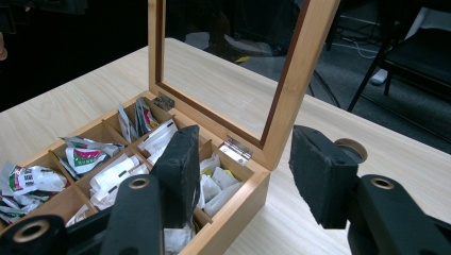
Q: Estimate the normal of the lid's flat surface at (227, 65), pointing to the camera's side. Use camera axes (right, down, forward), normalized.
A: [-0.64, 0.27, -0.72]
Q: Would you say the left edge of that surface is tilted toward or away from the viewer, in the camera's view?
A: away from the viewer
